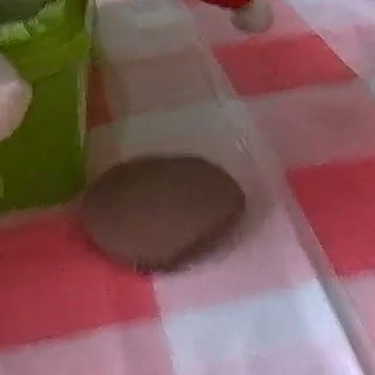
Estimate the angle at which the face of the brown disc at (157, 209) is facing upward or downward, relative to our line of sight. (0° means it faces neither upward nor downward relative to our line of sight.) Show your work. Normal (right, down, forward): [-0.10, -0.76, -0.64]
Result: Upward by 48°
